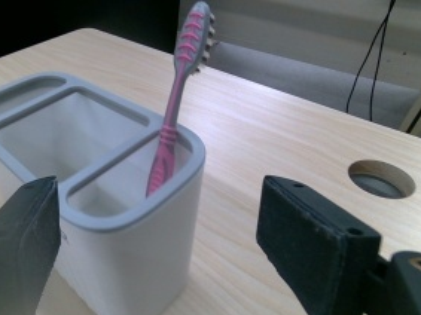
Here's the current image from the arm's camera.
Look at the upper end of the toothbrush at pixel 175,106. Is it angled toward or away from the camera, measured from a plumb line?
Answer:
Away from the camera.
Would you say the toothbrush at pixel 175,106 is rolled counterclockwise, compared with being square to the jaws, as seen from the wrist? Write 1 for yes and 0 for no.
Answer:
0
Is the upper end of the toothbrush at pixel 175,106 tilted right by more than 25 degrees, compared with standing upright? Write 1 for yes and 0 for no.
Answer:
0
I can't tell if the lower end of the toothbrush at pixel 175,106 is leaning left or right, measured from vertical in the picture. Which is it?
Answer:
Left.
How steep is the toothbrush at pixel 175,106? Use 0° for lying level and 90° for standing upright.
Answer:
63 degrees.
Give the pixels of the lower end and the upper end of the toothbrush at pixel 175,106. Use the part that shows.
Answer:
154,198 and 200,1
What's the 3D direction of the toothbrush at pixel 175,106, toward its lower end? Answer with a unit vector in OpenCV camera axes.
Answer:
x=-0.26, y=0.93, z=0.25
